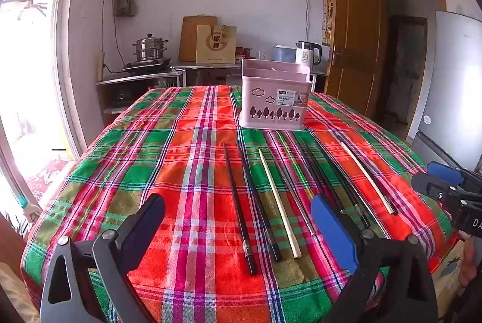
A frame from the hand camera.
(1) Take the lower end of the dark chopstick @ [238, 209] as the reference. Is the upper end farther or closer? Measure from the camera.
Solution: Farther
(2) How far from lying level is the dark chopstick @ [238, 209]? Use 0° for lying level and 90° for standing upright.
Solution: 1 degree
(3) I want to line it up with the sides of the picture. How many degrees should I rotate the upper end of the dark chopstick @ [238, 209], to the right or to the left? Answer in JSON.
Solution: {"turn": "right", "degrees": 13}
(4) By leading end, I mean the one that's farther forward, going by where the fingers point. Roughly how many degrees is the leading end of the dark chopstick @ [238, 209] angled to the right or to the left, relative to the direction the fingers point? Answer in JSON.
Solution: {"direction": "left", "degrees": 10}
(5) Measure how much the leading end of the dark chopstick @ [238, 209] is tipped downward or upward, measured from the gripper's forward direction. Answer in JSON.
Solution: {"direction": "up", "degrees": 15}
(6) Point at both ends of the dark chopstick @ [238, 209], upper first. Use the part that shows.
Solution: [224, 142] and [254, 274]
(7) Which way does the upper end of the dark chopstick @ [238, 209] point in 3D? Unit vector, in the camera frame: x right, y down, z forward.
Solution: x=-0.18, y=-0.58, z=0.79
